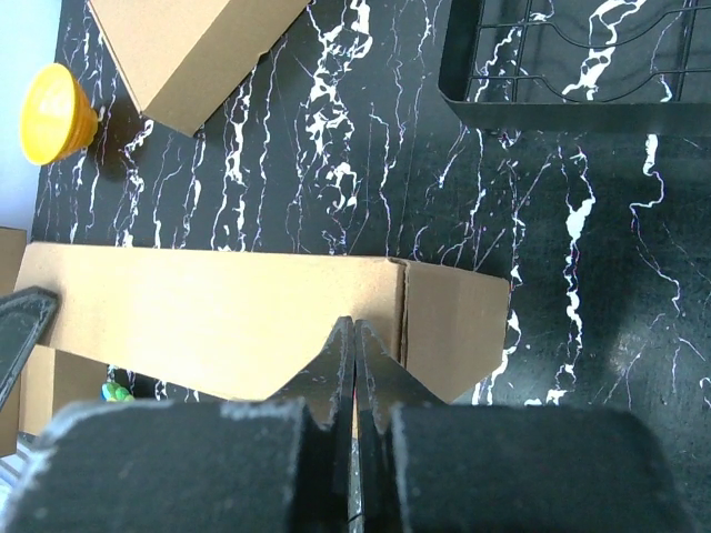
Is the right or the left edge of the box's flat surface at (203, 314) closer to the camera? The right edge.
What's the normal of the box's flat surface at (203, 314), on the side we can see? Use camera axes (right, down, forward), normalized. [-0.47, -0.07, -0.88]
